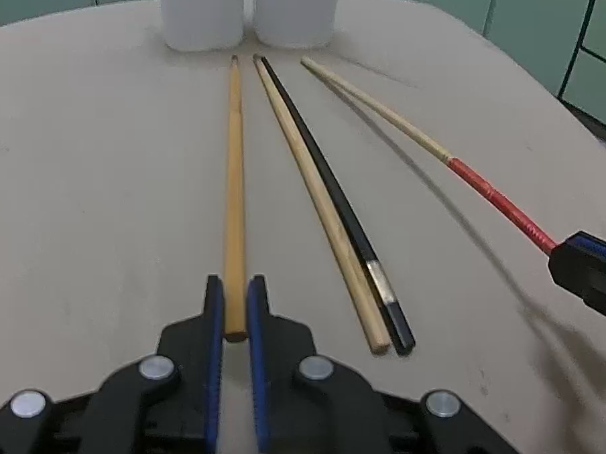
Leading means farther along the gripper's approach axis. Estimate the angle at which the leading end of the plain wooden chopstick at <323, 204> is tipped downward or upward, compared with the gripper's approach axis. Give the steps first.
Ends: upper <254, 57>; lower <383, 353>
Axis, lower to upper (right, down, forward): [-0.27, -0.74, 0.62]
Fingers: [-0.17, -0.35, 0.92]
Result: 28 deg upward
